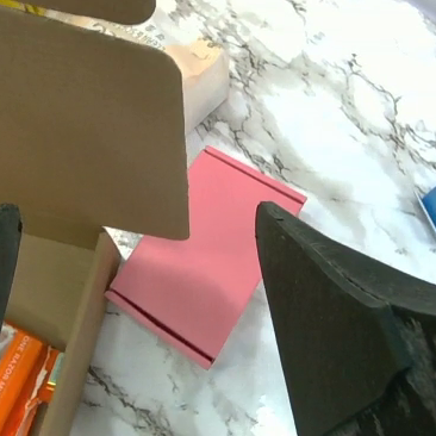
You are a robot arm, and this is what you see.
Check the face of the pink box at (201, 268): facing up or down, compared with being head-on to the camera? Up
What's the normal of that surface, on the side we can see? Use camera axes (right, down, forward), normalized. (0.02, -0.31, -0.95)
